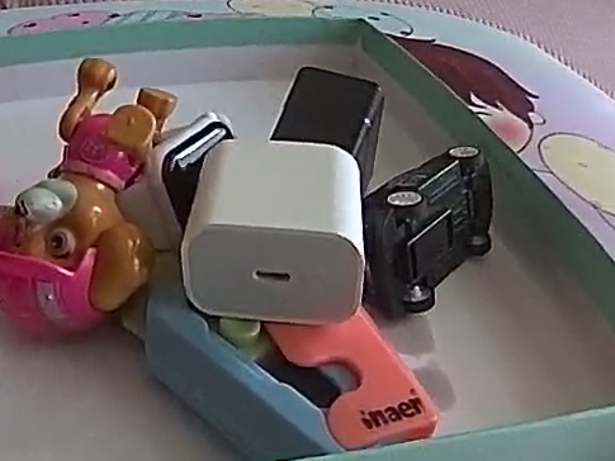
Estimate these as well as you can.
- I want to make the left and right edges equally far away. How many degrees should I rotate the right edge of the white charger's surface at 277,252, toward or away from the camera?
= turn it 4° away from the camera
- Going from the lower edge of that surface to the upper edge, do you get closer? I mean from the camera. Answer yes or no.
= yes
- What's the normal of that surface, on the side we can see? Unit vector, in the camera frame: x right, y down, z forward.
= x=-0.03, y=0.52, z=-0.85
